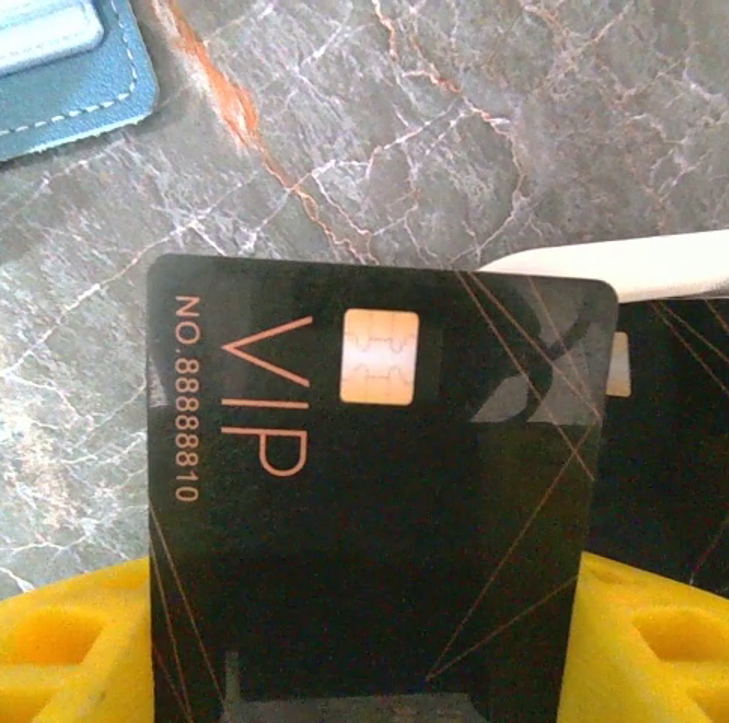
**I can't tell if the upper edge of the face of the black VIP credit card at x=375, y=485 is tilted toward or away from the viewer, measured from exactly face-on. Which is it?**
toward

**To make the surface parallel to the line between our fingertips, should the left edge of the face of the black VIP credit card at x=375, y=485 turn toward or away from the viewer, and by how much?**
turn it away from the viewer by 5 degrees

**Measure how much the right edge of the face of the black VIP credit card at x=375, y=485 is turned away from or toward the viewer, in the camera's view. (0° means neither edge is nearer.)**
away by 7 degrees

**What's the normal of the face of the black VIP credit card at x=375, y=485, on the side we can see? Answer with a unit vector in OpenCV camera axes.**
[0.09, 0.18, -0.98]

